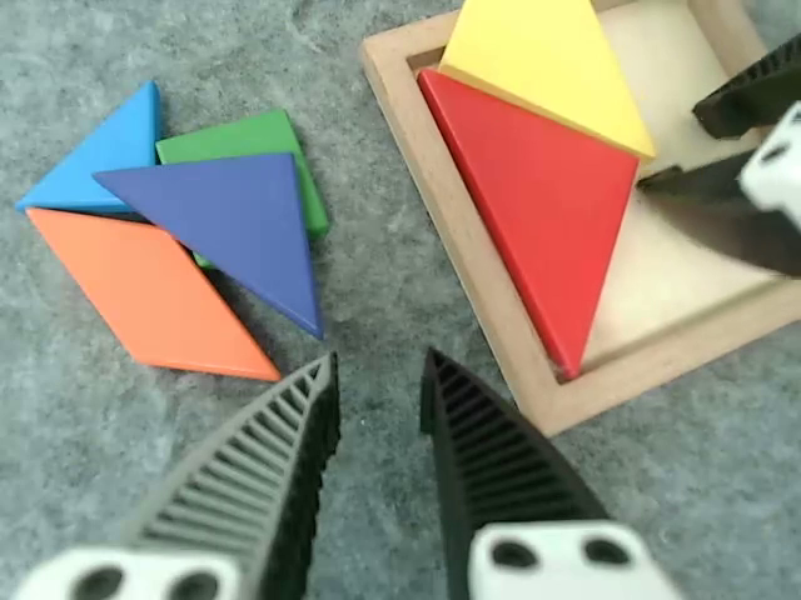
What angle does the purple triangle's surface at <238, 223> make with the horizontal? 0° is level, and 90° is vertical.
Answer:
3°
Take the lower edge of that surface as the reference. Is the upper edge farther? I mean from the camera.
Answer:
Yes
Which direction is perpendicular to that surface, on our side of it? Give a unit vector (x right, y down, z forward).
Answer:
(0.11, -0.24, -0.97)
